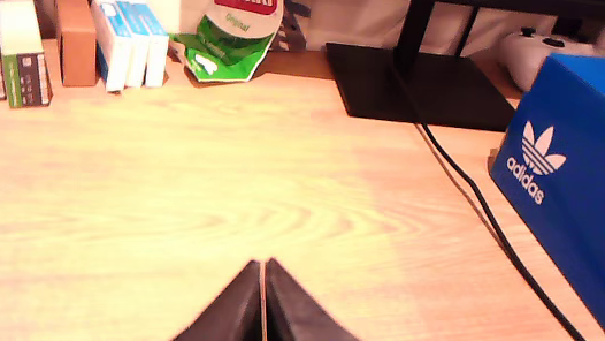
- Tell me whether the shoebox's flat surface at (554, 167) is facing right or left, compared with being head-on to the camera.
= left
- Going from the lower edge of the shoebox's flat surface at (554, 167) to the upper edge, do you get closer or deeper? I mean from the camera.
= deeper
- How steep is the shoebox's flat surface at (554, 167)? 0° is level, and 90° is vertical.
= 89°
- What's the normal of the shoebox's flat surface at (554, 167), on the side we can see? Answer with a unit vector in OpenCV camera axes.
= x=-0.97, y=-0.09, z=-0.21
